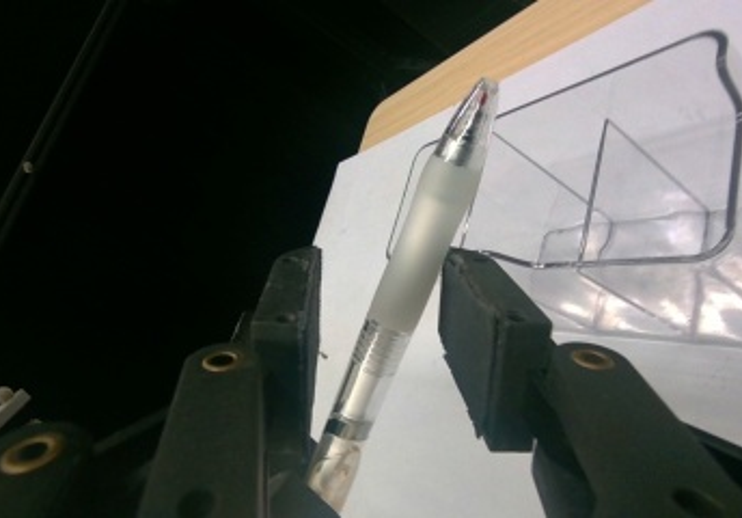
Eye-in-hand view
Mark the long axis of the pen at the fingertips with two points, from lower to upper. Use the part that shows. x=318, y=500 and x=491, y=80
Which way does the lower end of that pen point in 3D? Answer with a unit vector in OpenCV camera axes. (-0.32, 0.87, 0.39)
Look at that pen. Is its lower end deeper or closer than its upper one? deeper
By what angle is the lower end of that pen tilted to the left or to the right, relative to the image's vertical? 22 deg to the left
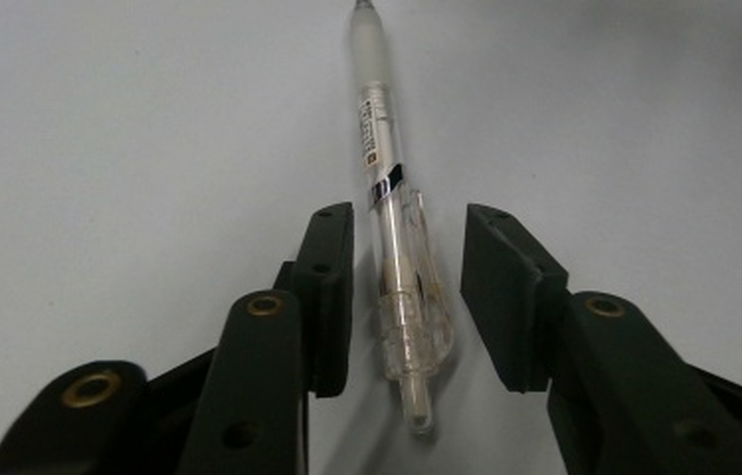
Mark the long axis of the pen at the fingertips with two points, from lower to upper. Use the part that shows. x=432, y=431 and x=358, y=1
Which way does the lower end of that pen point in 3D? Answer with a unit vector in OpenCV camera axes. (0.13, 0.90, -0.42)
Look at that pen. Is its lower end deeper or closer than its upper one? closer
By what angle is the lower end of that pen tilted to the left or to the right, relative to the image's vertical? 10 deg to the right
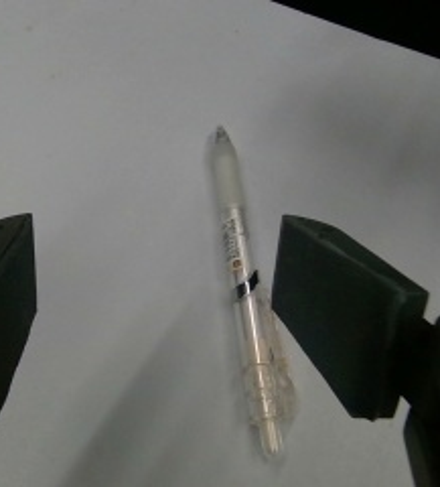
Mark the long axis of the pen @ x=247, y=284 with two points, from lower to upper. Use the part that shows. x=282, y=456 and x=215, y=127
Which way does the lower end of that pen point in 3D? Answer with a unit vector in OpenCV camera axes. (0.14, 0.83, -0.54)
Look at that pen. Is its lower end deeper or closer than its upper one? closer
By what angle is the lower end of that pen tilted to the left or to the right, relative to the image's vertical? 12 deg to the right
